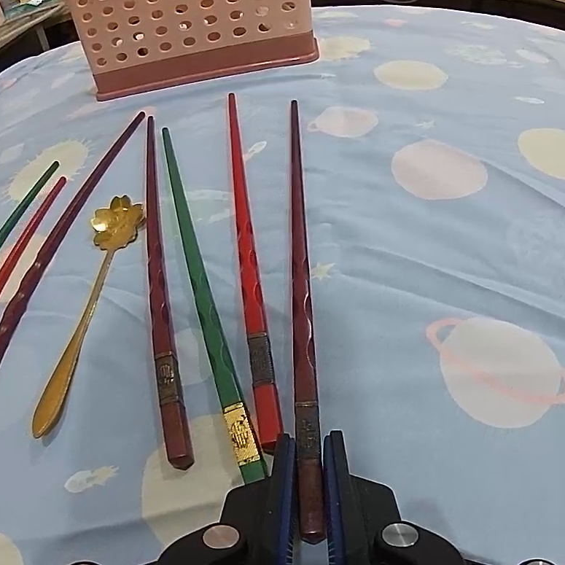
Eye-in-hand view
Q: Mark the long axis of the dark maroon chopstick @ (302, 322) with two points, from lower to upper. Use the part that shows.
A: (312, 544) and (293, 100)
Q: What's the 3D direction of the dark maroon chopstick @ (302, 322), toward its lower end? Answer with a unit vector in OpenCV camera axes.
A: (0.00, 0.73, -0.69)
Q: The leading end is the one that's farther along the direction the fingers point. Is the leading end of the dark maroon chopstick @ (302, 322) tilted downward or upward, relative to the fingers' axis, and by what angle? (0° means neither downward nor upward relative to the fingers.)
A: upward by 39°
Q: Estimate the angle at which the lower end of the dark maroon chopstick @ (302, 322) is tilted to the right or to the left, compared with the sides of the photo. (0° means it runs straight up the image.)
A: to the right by 2°
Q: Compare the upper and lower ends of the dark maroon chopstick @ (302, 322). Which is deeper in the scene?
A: the upper end
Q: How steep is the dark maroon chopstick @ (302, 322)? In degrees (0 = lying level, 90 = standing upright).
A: 2°
